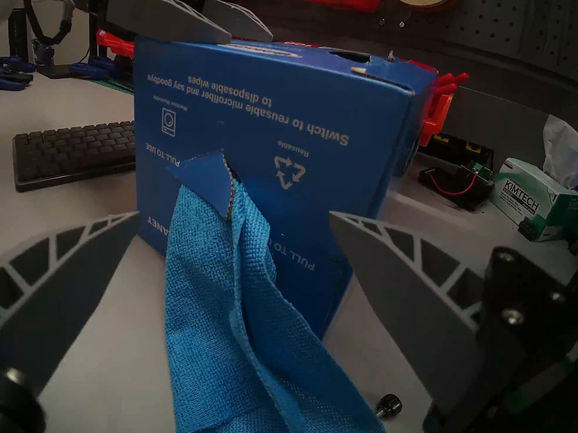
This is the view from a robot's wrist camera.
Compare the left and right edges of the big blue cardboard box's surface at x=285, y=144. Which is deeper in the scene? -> the left edge
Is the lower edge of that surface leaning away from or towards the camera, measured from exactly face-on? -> away from the camera
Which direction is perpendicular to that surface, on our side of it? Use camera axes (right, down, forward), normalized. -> x=-0.46, y=0.42, z=-0.78
